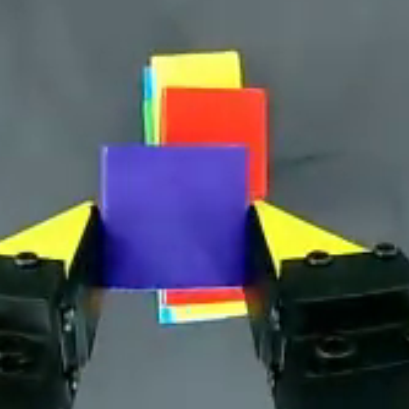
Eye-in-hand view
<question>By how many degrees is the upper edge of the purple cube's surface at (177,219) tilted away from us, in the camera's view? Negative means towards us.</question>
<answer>-7</answer>
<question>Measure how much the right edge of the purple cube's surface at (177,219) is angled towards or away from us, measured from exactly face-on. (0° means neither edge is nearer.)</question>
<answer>away from us by 3°</answer>
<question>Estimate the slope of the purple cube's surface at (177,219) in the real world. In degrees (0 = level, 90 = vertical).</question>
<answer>3°</answer>
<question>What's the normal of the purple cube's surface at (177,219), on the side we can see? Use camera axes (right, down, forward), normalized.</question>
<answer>(0.11, 0.09, -0.99)</answer>
